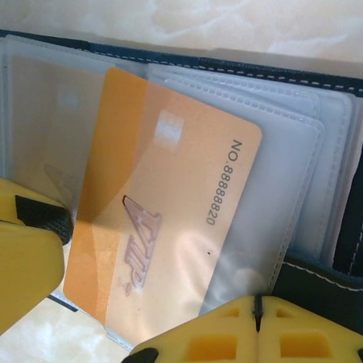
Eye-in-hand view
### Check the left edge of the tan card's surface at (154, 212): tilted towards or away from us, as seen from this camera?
Away from us

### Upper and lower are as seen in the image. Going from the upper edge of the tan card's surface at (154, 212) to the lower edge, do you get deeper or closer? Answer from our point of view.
Deeper

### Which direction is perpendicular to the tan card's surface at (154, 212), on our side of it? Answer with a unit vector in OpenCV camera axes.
(-0.57, 0.12, -0.81)

